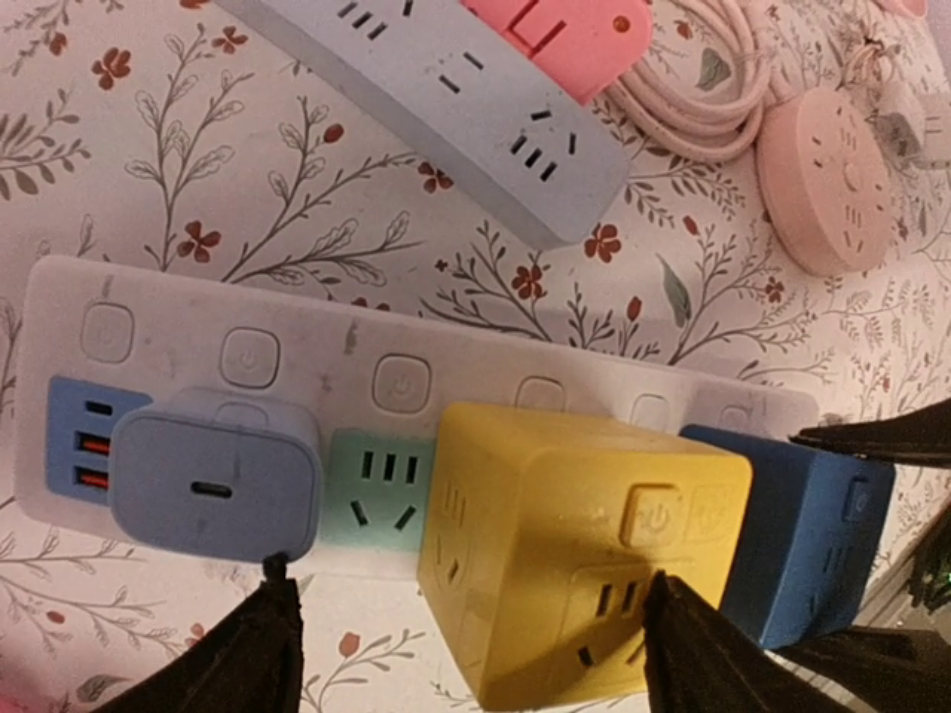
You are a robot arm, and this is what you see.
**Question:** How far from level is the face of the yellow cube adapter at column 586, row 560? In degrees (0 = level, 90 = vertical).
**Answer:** 0 degrees

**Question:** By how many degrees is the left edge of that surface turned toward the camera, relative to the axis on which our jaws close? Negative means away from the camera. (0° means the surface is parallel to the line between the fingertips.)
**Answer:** 17

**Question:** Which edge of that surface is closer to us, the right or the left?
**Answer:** left

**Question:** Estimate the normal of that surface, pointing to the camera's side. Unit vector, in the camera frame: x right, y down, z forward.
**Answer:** (0.30, 0.03, -0.95)

